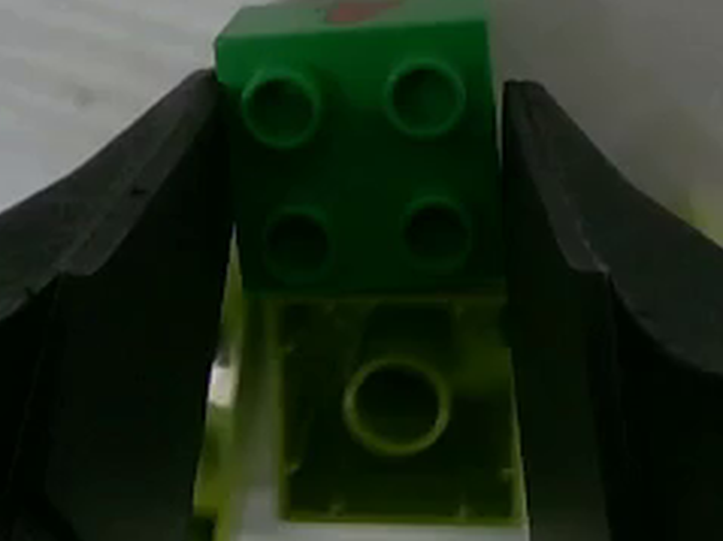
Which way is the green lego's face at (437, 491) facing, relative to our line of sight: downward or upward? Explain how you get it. Normal (right, down, forward): x=-0.08, y=0.34, z=-0.94
Result: down
